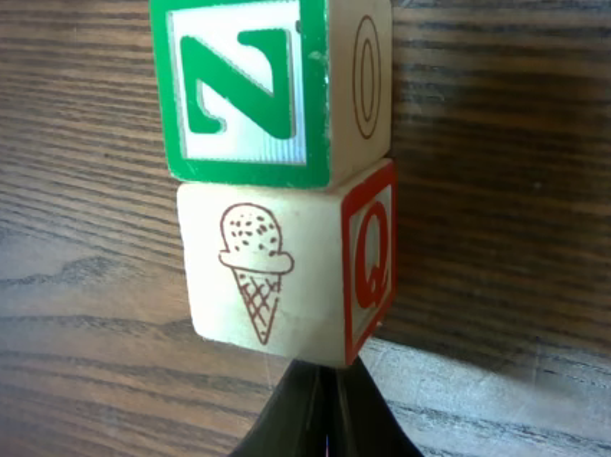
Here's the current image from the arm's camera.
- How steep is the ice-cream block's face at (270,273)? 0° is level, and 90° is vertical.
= 4°
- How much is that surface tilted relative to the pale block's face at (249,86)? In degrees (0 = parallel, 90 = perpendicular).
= 1°
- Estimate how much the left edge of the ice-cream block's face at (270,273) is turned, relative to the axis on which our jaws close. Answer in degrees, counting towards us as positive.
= -20
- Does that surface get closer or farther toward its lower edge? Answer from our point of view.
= Farther
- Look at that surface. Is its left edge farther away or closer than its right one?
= Farther away
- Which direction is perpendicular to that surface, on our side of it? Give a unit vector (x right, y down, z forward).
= [-0.38, 0.32, -0.87]
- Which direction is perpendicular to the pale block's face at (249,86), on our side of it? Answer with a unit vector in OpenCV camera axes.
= [-0.40, 0.34, -0.85]
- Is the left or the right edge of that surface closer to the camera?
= The right edge
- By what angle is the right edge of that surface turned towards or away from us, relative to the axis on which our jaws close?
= Towards us by 21°
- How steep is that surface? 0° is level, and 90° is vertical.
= 3°
